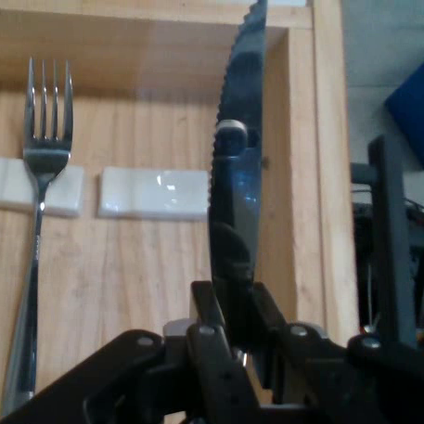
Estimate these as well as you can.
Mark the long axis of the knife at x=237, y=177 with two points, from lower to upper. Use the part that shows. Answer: x=228, y=343 and x=249, y=0
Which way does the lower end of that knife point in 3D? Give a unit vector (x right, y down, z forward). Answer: [-0.06, 1.00, -0.06]
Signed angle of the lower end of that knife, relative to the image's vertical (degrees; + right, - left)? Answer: -3
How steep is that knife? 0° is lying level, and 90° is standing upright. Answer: 13°
